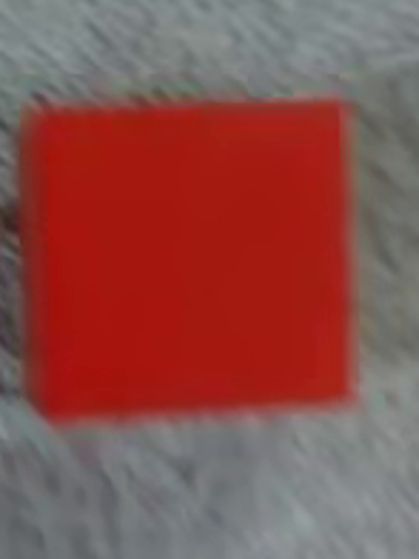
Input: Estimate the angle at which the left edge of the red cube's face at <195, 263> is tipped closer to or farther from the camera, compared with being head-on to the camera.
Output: Closer by 8 degrees.
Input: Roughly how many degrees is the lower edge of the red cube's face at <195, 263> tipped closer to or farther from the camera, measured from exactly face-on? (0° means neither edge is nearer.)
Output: Farther by 1 degree.
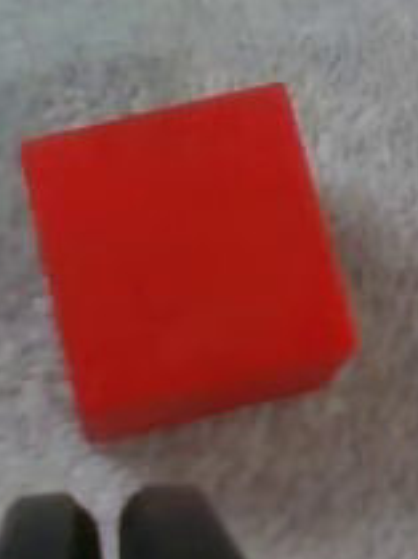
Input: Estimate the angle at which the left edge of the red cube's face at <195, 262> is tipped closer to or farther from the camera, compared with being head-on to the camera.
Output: Closer by 5 degrees.
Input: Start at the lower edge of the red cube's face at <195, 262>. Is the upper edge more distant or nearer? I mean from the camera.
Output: More distant.
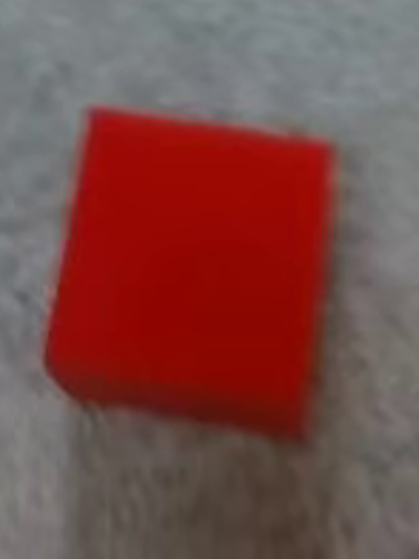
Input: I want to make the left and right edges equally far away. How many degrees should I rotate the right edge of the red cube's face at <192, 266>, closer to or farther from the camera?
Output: Turn it farther from the camera by 2 degrees.
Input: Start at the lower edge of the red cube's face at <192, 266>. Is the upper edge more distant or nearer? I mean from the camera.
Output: More distant.
